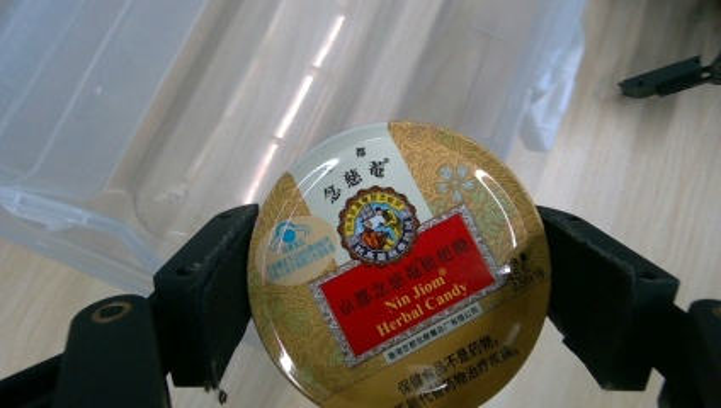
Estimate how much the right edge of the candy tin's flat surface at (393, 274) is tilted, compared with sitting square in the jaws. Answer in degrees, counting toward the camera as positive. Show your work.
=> Normal (right, down, forward): [0.03, -0.08, -1.00]
Line between the fingertips: [1.00, 0.00, 0.00]
Result: -1
